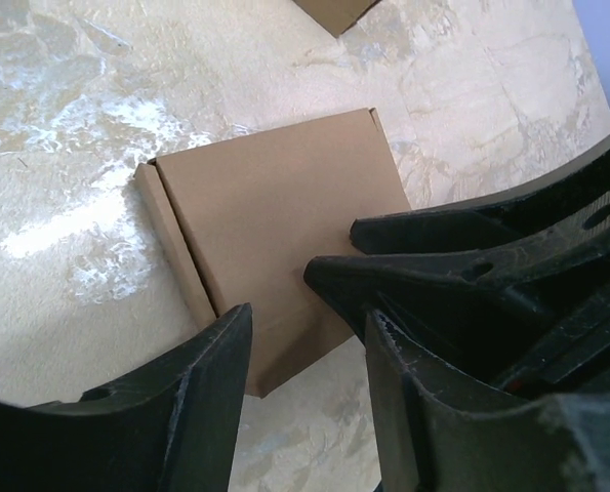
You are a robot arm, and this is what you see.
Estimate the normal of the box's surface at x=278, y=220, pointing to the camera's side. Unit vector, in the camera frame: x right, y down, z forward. (0.49, -0.19, -0.85)
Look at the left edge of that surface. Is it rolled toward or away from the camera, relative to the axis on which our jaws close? toward
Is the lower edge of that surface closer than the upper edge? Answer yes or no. yes
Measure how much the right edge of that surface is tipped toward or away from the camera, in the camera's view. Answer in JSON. {"direction": "away", "degrees": 27}
